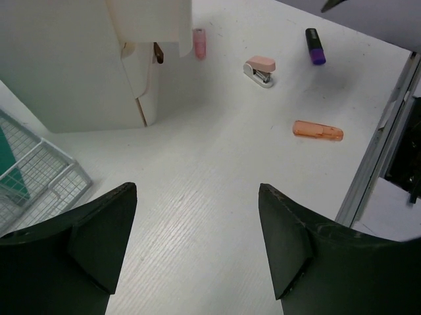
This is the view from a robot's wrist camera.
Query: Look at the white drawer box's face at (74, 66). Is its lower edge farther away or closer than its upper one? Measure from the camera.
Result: farther away
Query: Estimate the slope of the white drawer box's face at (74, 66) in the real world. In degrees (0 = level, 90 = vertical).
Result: 89 deg
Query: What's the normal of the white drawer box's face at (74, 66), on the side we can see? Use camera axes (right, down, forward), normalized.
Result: [0.08, 0.88, -0.48]
